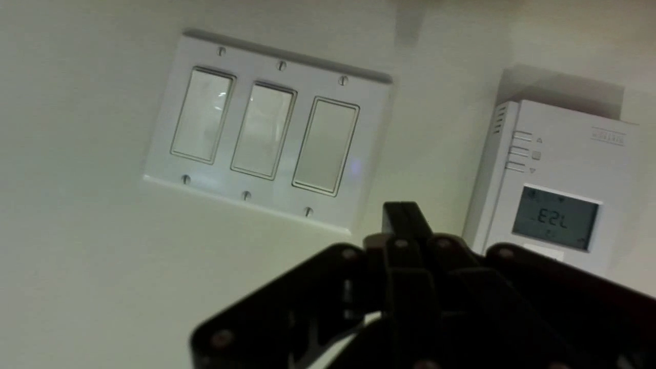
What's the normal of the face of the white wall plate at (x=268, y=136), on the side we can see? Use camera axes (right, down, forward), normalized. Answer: [-0.04, -0.02, -1.00]
